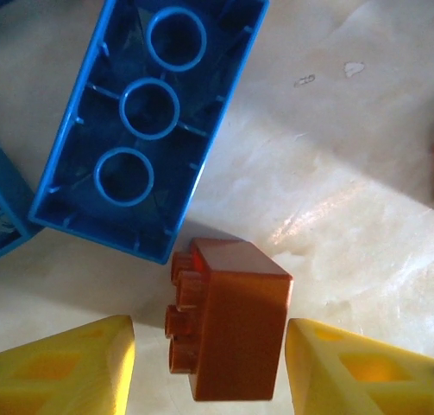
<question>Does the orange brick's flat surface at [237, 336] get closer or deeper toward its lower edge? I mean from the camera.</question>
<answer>Deeper.</answer>
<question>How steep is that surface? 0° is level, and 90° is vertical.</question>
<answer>2°.</answer>
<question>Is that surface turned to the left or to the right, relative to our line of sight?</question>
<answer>Right.</answer>
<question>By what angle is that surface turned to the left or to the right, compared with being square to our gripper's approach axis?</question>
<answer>Right by 9°.</answer>
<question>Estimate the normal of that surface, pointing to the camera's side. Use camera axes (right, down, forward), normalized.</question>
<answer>(0.17, 0.13, -0.98)</answer>
